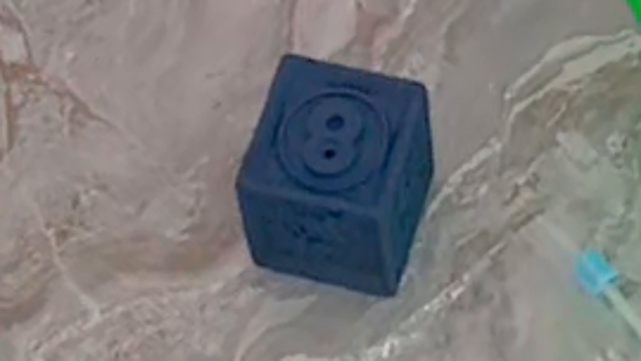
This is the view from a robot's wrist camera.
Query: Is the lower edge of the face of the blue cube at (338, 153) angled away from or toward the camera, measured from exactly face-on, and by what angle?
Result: toward by 31 degrees
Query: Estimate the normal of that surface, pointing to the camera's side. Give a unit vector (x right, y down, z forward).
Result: [-0.11, -0.50, -0.86]
